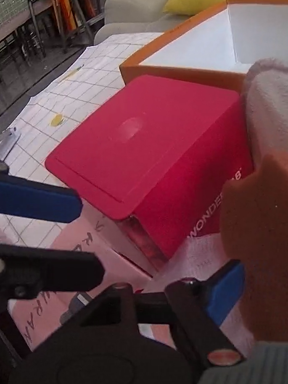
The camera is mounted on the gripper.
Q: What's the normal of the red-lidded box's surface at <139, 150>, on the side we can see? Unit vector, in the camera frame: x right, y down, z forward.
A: x=-0.41, y=-0.62, z=-0.68
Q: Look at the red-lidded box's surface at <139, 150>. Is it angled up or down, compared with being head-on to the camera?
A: up
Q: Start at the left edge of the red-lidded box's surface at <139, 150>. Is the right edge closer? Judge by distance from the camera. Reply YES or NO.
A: YES
